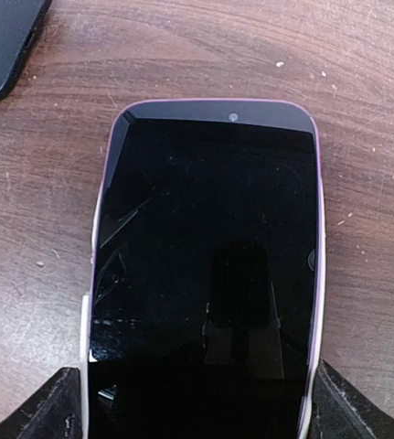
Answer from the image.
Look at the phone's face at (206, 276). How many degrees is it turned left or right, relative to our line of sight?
0 degrees

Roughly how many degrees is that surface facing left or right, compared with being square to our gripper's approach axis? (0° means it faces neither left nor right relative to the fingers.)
3 degrees left

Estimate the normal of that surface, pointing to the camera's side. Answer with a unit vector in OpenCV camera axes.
[-0.03, -0.21, -0.98]

